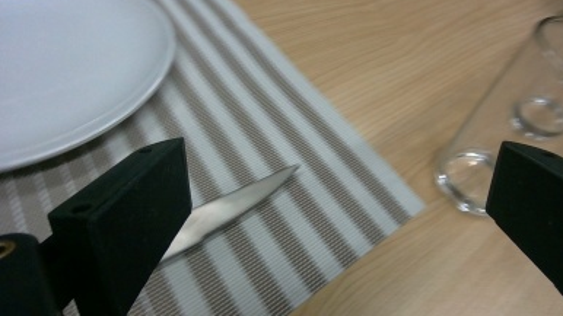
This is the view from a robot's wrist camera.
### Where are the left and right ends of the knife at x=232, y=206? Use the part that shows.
x=157, y=252 and x=298, y=167

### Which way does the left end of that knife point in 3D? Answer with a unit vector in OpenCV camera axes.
(-0.81, 0.46, -0.35)

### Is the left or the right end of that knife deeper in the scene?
The right end

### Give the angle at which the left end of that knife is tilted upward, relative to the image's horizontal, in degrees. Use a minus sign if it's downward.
-31

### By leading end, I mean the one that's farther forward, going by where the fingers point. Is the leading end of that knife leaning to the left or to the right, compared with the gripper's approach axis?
To the right

